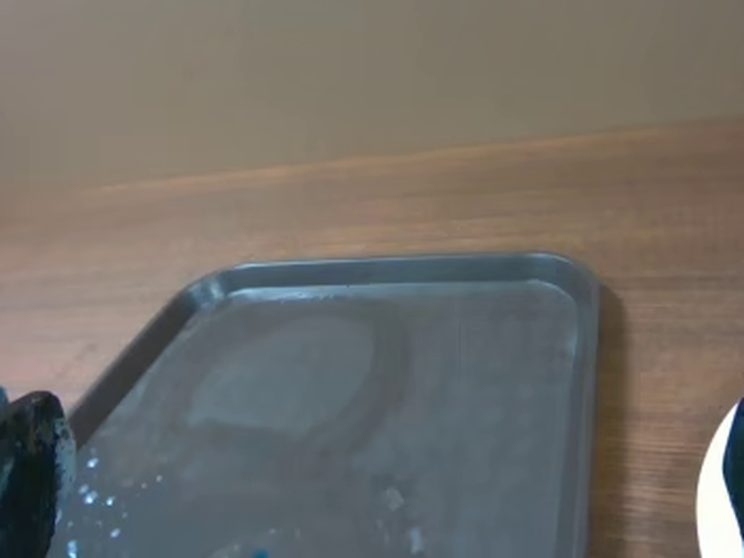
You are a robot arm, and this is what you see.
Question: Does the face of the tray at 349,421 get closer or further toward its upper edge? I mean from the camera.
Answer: Further

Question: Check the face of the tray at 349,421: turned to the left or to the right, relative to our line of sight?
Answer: Left

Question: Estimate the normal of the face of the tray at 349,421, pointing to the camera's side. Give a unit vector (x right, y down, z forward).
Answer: (-0.25, -0.81, -0.53)

